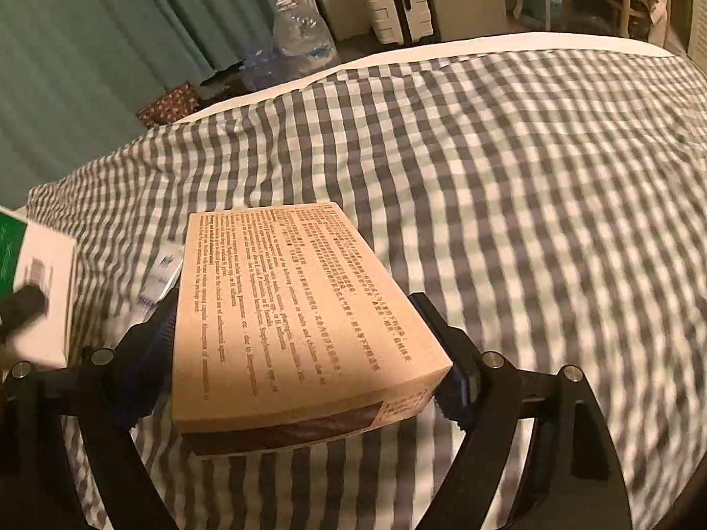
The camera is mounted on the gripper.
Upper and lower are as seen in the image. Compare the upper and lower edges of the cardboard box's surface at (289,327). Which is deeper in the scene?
The upper edge
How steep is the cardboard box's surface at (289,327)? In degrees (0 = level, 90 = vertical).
38 degrees
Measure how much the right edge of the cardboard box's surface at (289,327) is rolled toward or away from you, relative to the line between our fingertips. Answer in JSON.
{"direction": "away", "degrees": 1}
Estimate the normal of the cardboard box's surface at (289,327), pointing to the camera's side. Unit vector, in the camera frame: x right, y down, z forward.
(0.11, -0.82, -0.57)
